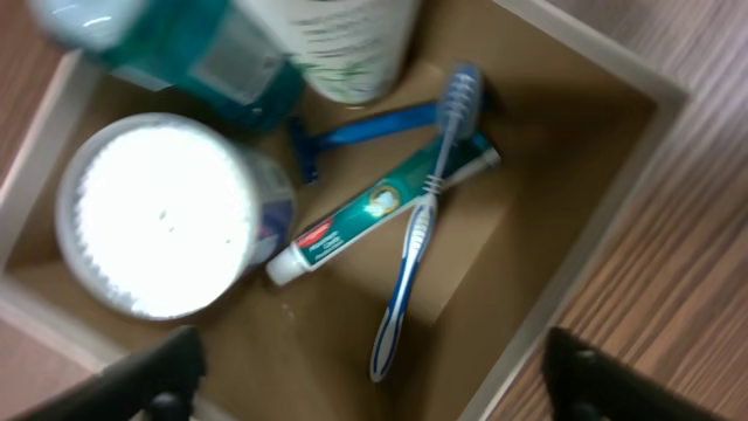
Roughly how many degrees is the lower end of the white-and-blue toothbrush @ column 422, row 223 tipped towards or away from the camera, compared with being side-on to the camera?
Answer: Away by 19°.
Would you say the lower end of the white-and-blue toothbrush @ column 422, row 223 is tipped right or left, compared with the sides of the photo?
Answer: Left.
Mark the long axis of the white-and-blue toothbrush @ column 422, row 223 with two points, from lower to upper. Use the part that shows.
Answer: column 373, row 381 and column 471, row 64
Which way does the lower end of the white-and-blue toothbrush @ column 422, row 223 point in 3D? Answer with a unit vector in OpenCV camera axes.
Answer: x=-0.25, y=0.93, z=0.28
